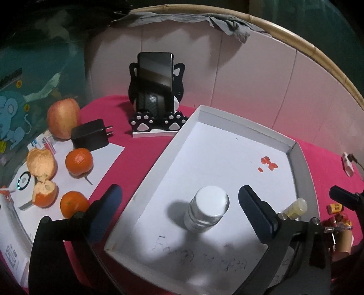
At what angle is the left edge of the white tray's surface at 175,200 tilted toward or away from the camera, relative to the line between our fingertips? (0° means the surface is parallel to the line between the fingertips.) 5 deg toward the camera
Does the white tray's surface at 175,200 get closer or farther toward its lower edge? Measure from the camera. closer
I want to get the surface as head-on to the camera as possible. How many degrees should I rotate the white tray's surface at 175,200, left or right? turn it 5 deg left
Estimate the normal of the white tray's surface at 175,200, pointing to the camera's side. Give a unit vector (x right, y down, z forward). (0.11, -0.74, -0.67)
